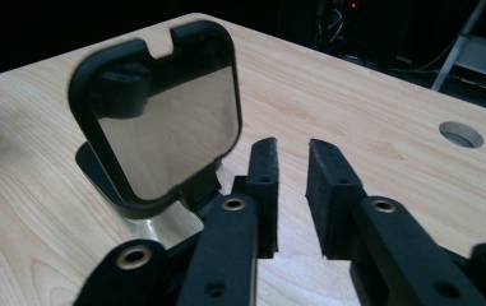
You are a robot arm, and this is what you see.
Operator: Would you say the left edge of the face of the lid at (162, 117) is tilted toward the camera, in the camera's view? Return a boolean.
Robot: True
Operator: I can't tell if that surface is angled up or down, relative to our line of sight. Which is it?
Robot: Down.
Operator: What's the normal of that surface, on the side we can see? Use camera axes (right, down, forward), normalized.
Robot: [0.70, 0.39, -0.60]
